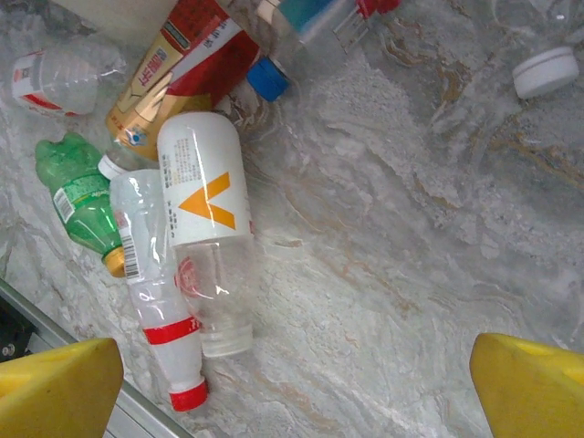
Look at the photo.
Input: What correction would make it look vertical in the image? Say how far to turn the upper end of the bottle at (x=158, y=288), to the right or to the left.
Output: Turn it 15 degrees to the right
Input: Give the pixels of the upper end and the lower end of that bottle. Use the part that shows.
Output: (x=128, y=172) and (x=190, y=410)
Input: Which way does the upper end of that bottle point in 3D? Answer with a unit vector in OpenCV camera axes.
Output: (-0.23, -0.97, -0.04)
